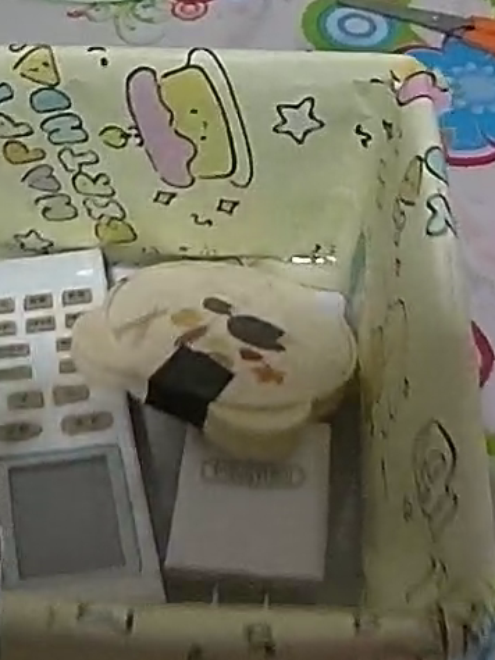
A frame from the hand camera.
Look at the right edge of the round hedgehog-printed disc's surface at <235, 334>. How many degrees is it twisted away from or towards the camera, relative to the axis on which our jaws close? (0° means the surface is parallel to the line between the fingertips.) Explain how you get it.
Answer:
Normal (right, down, forward): [0.21, -0.81, -0.55]
Line between the fingertips: [1.00, -0.01, 0.06]
Result: 11 degrees away
